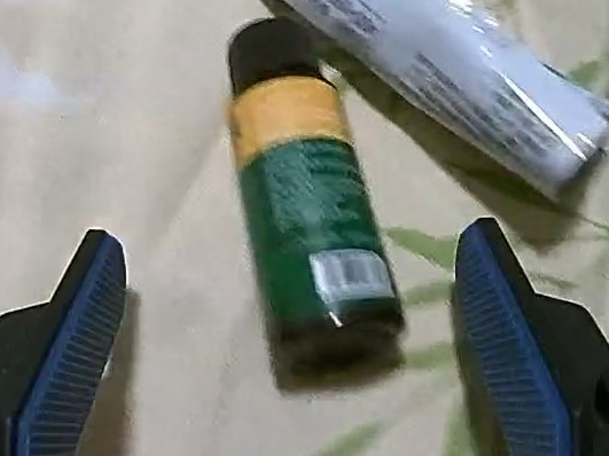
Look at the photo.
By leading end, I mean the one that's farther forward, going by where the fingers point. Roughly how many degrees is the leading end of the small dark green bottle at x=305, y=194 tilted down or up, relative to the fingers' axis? up by 32 deg
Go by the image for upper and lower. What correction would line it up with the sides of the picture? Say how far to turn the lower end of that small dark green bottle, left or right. turn it left by 15 deg
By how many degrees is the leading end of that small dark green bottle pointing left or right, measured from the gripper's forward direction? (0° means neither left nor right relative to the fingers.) left by 14 deg
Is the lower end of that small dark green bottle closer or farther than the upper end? closer
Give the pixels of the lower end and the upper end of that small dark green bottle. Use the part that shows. x=353, y=366 and x=258, y=21
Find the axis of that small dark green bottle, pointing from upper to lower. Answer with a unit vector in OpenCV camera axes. x=0.22, y=0.85, z=-0.48
